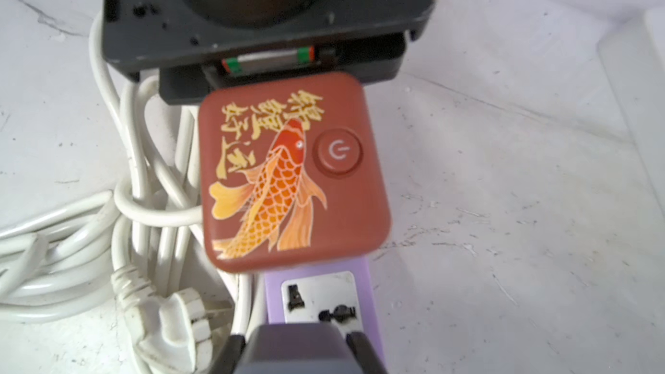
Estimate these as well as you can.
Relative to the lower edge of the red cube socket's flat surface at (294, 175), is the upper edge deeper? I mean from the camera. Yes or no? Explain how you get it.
Normal (right, down, forward): (0.07, -0.17, -0.98)
Result: yes

